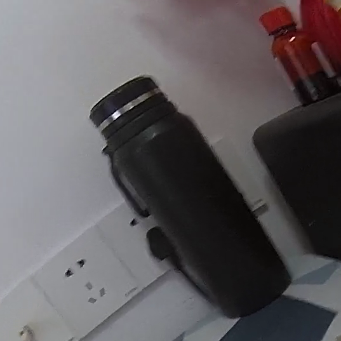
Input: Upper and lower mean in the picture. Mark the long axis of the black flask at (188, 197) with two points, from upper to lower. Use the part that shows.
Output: (113, 90) and (260, 308)
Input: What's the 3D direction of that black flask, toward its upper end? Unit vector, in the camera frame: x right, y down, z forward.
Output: x=-0.55, y=-0.84, z=-0.01
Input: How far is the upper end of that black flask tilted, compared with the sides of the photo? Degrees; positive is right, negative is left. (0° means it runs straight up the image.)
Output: -34
